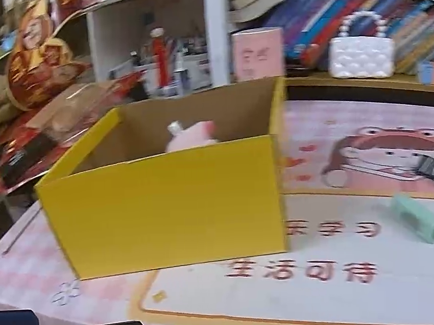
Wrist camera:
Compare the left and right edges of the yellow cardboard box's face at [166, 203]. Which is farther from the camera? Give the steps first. Normal (right, down, forward): [-0.13, 0.44, -0.89]
Result: The left edge
